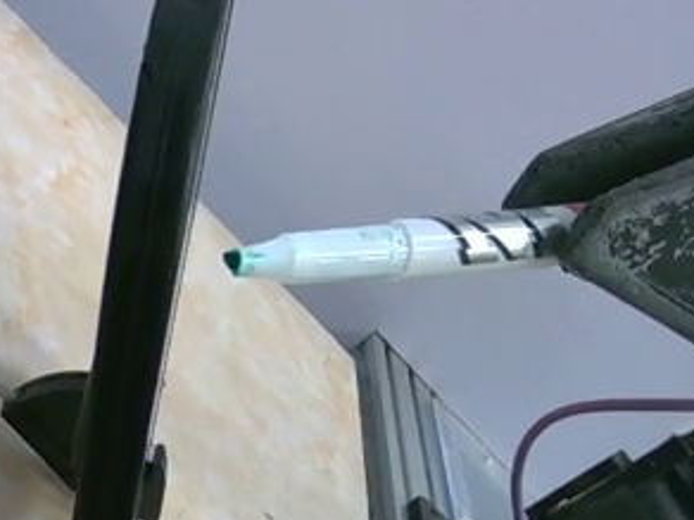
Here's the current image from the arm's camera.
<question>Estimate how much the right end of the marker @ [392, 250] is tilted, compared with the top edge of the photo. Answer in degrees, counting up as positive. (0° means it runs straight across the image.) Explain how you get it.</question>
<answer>Ends: right [575, 234]; left [224, 265]
Result: 5</answer>
